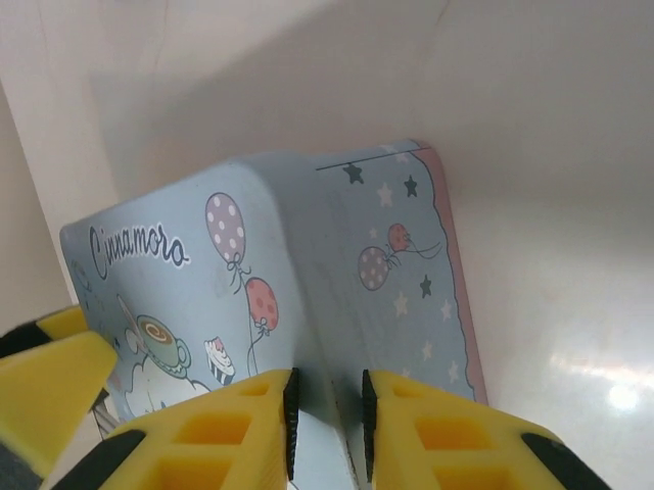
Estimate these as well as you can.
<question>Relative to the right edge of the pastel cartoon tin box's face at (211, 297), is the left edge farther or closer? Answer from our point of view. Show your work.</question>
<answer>Normal (right, down, forward): (-0.66, 0.26, -0.71)
Result: farther</answer>
